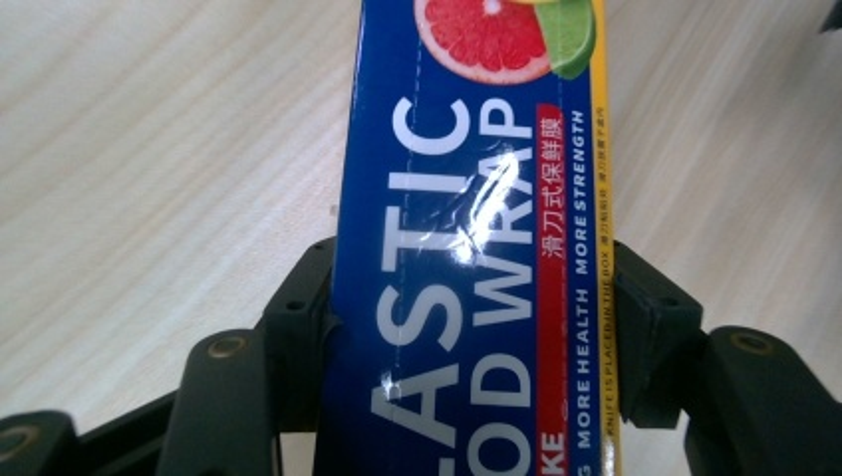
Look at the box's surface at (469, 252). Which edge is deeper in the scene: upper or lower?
Upper
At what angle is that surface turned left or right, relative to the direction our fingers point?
Right by 2°
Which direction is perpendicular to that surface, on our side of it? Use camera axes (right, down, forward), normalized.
(0.02, -0.25, -0.97)
